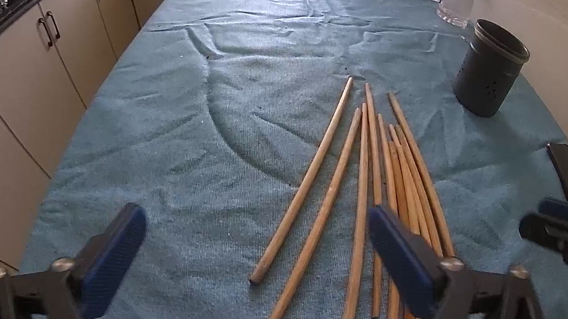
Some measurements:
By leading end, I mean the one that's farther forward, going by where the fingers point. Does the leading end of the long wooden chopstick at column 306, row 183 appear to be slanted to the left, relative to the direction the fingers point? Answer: Nope
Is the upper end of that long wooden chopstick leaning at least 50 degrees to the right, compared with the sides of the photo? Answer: Nope
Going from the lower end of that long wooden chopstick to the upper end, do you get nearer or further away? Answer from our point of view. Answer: Further away
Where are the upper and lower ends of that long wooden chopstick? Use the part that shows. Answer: column 352, row 78 and column 252, row 284
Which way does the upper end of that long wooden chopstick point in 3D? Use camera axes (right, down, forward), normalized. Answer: [0.41, -0.72, 0.56]
